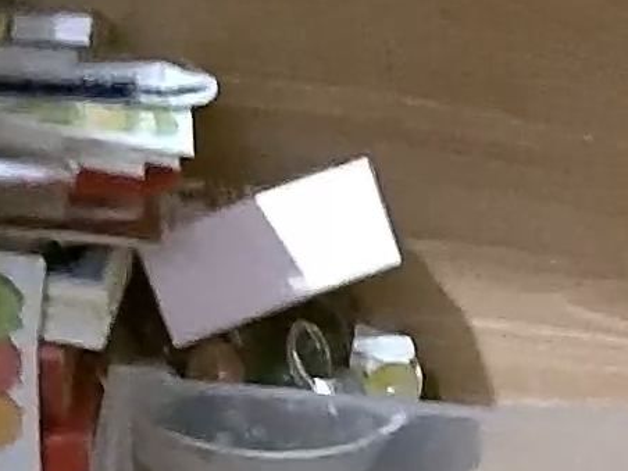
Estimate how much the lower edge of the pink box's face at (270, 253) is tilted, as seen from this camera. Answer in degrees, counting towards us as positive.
-8

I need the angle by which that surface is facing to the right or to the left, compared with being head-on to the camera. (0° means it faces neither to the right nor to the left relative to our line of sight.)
Right by 3°.

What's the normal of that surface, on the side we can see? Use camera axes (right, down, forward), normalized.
[0.10, 0.12, -0.99]

